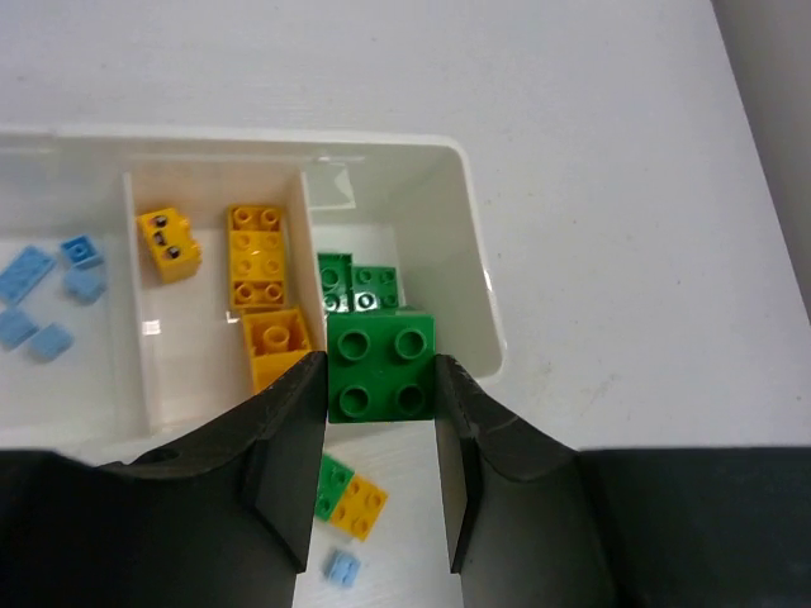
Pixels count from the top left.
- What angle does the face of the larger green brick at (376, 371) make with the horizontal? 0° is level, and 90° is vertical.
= 24°
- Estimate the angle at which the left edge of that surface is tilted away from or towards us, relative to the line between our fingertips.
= 3° towards us
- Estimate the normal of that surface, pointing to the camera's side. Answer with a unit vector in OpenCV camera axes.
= [0.04, 0.03, -1.00]
